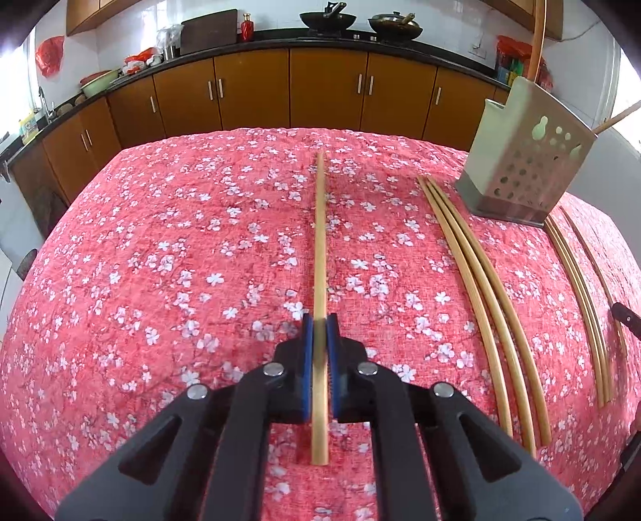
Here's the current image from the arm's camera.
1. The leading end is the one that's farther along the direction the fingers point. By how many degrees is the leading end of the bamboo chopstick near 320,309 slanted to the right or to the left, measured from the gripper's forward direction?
1 degree right
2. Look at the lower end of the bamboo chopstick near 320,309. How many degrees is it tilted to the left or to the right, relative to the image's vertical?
0 degrees
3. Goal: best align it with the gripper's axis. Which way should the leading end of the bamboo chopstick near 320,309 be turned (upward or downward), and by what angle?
turn it 35 degrees down
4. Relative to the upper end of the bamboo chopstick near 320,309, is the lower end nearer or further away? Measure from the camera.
nearer
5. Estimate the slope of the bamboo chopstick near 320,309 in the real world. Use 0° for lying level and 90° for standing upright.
1 degree
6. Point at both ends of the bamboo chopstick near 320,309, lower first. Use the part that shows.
319,465 and 321,151
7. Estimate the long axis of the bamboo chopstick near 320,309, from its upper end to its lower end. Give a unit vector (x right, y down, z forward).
x=0.00, y=0.77, z=-0.64
